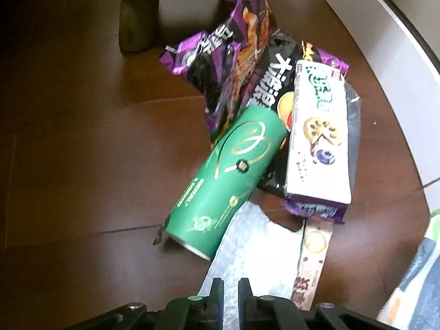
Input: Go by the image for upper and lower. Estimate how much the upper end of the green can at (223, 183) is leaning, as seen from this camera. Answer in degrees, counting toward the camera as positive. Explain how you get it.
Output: Ends: upper (271, 109); lower (176, 258)
Axis, lower to upper (right, down, forward): [0.51, -0.76, 0.40]
Result: -23
